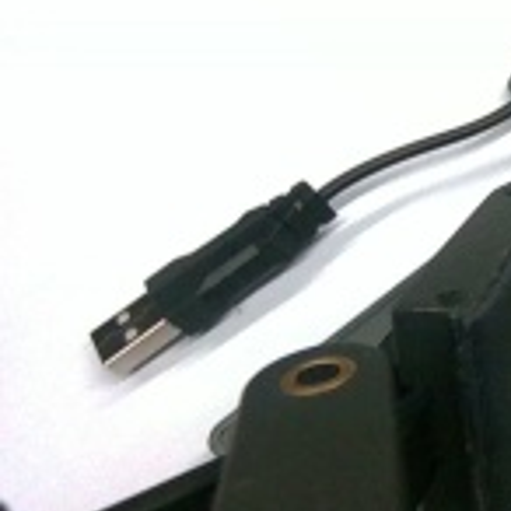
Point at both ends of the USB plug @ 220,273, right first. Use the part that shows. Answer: 323,200 and 100,359
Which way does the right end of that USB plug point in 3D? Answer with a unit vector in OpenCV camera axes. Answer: [0.77, -0.64, -0.03]
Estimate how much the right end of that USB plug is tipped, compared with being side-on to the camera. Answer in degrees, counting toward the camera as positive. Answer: 4
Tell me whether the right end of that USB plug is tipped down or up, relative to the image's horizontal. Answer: up
